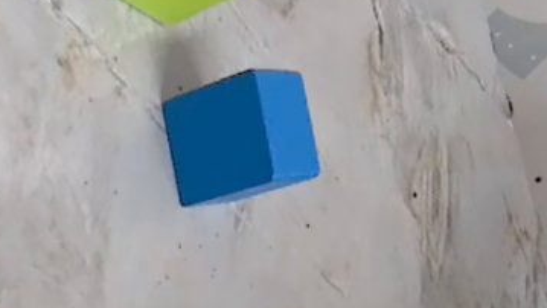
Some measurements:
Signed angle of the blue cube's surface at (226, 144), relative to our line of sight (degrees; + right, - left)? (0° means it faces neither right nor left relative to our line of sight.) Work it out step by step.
Normal (right, down, forward): [-0.41, 0.05, -0.91]
Result: -27

